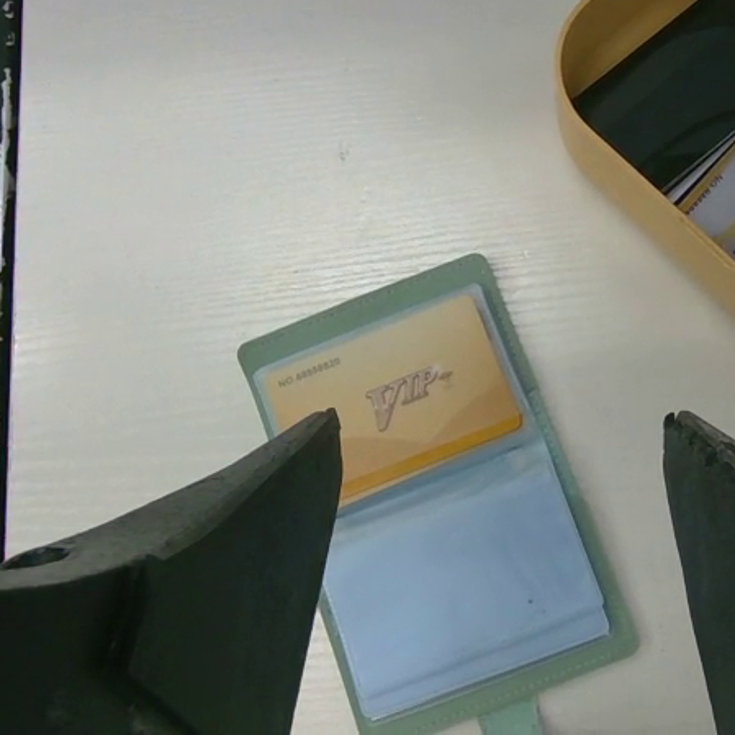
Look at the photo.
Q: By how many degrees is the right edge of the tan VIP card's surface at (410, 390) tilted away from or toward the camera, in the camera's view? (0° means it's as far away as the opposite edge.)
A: 11 degrees toward the camera.
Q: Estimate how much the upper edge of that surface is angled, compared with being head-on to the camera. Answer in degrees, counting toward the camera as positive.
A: -6
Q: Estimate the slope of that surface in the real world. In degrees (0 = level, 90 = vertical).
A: 1 degree.
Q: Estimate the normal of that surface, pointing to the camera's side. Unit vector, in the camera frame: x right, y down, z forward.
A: x=-0.25, y=-0.14, z=-0.96
